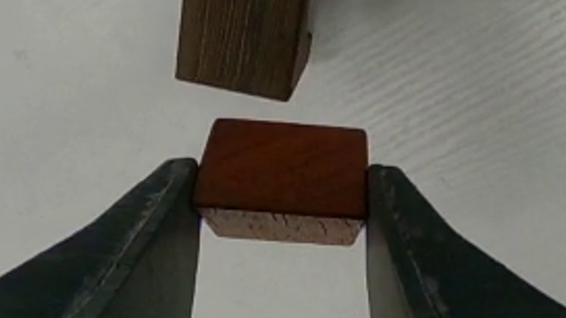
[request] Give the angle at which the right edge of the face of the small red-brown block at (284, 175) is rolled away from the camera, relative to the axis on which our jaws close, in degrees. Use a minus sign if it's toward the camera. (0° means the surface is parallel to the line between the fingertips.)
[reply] -1
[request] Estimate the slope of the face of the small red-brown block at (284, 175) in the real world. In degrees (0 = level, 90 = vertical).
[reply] 69°
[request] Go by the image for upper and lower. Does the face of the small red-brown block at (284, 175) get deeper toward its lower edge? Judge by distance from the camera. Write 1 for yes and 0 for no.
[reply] 0
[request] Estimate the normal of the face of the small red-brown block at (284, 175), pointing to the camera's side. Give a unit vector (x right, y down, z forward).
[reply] (-0.04, -0.67, -0.75)
